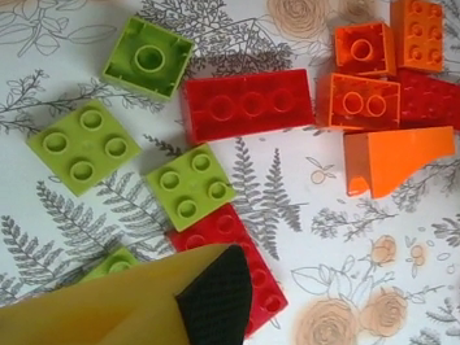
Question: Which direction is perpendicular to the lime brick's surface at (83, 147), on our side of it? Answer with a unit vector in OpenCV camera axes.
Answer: [0.25, -0.02, -0.97]

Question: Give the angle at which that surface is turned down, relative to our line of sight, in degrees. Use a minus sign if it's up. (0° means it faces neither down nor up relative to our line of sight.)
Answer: -4

